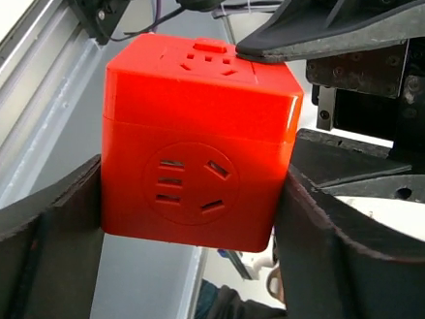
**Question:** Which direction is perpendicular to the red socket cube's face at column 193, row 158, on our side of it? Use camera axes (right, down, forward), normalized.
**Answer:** (-0.04, 0.44, -0.90)

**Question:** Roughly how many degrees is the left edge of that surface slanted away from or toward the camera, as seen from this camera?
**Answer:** Away by 6 deg.

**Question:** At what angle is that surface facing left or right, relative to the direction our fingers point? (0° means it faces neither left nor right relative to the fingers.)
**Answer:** Left by 3 deg.

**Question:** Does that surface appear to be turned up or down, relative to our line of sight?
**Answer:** Down.

